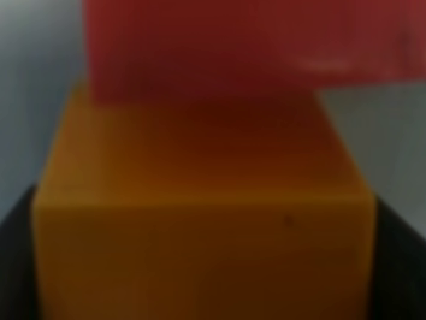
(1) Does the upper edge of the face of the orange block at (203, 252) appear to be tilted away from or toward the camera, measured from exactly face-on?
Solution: toward the camera
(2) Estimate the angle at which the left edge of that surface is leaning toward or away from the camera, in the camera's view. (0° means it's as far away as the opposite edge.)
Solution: toward the camera by 5°
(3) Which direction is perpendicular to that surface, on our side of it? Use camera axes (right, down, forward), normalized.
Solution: x=0.09, y=0.40, z=-0.91
